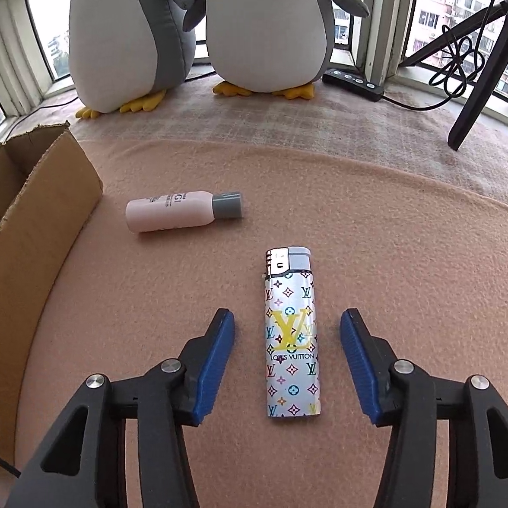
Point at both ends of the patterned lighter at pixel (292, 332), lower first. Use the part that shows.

(291, 417) and (292, 246)

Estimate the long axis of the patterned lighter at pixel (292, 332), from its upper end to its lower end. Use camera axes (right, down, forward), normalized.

x=-0.07, y=0.90, z=-0.44

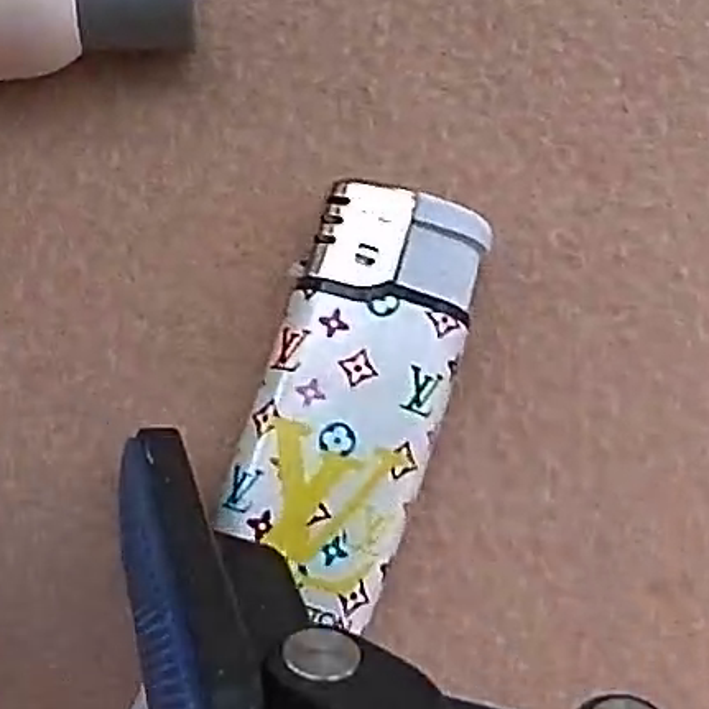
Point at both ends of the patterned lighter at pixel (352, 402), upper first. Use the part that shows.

(411, 190) and (282, 611)

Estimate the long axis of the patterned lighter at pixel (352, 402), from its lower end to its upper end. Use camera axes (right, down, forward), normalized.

x=0.27, y=-0.94, z=0.18

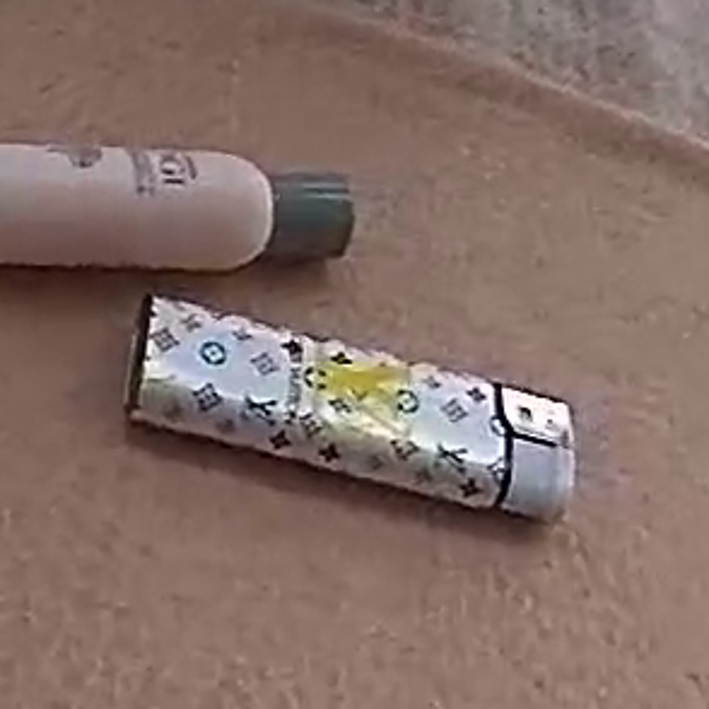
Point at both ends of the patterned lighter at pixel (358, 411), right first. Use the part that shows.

(576, 474) and (135, 351)

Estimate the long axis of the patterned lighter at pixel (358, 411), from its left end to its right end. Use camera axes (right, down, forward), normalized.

x=0.94, y=0.24, z=0.23

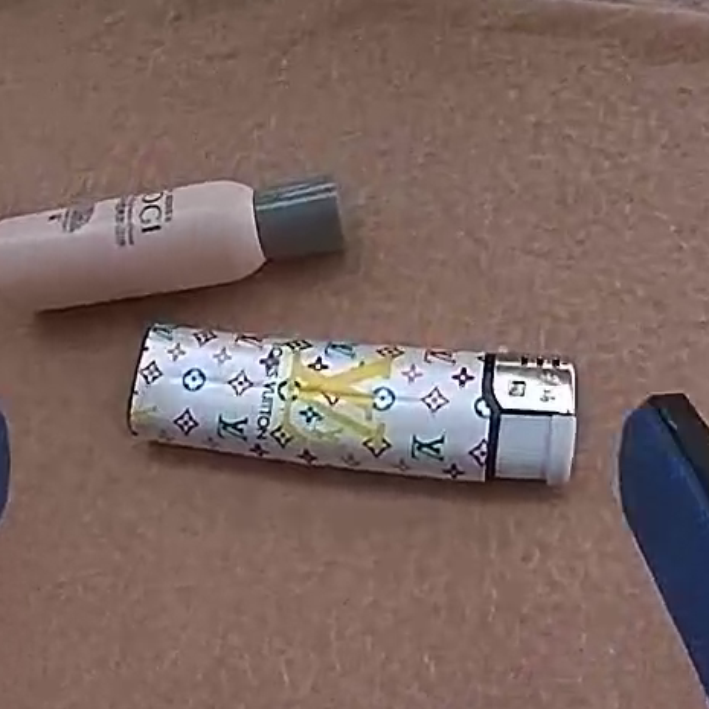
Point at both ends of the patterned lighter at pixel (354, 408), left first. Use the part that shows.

(132, 383) and (576, 422)

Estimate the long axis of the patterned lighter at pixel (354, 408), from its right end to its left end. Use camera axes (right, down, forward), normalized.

x=-0.98, y=-0.08, z=0.20

